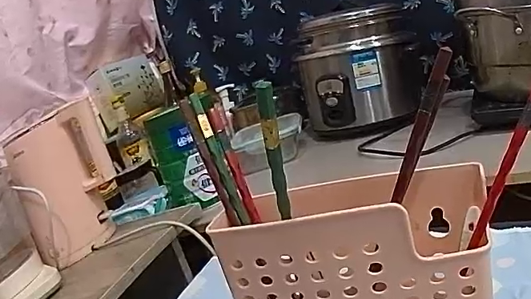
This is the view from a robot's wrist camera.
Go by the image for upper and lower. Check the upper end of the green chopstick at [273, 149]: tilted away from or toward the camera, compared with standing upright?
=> Toward
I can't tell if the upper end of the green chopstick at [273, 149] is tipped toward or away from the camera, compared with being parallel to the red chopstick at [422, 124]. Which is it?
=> Toward
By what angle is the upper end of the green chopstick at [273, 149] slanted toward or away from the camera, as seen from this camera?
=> Toward by 35 degrees
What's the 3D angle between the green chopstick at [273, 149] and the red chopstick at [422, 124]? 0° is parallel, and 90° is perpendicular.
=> 21 degrees
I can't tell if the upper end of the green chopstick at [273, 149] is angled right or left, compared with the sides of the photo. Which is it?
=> Left
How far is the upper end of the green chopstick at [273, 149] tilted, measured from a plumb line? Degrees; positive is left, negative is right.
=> -5
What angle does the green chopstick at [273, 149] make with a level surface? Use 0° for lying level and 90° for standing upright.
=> 68 degrees
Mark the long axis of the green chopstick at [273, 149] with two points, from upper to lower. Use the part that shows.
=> [262, 79] and [286, 219]
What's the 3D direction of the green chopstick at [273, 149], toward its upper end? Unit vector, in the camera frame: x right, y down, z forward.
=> x=-0.18, y=-0.81, z=-0.55
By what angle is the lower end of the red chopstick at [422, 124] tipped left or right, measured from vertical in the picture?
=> Left by 19 degrees
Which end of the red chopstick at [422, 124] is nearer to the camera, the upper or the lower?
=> Upper
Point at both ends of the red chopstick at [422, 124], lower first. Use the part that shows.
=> [397, 203] and [449, 47]
